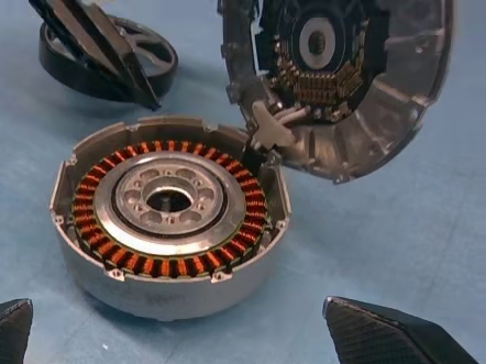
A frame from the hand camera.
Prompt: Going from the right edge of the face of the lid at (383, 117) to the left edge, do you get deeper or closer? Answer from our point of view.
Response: Deeper

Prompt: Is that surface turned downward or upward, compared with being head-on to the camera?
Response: Down

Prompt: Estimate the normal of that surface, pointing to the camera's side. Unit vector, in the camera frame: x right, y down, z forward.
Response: (-0.84, 0.20, -0.50)

